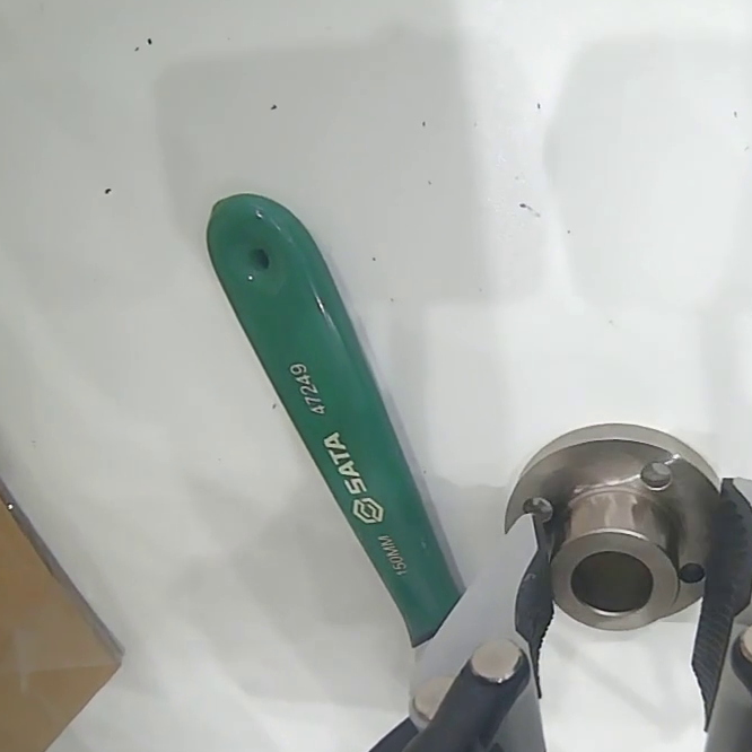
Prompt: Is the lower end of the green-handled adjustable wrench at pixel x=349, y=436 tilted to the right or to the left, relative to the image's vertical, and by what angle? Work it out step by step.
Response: Ends: lower x=444, y=630; upper x=236, y=195
Result: Right by 26°

